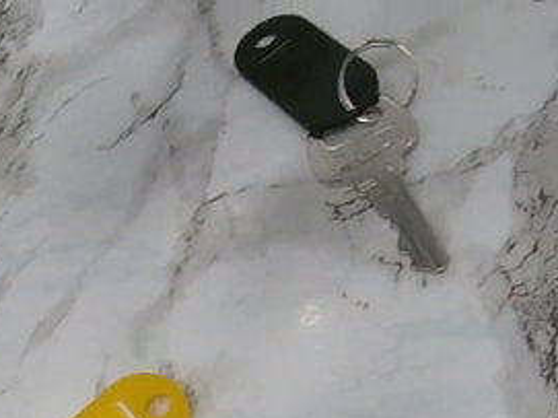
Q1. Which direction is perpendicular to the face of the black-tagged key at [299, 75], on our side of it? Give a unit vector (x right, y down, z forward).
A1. x=-0.34, y=-0.62, z=-0.71

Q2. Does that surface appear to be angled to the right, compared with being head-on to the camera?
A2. No

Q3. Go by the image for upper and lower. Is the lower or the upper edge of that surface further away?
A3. Upper

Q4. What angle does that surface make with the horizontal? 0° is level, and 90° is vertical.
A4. 5 degrees

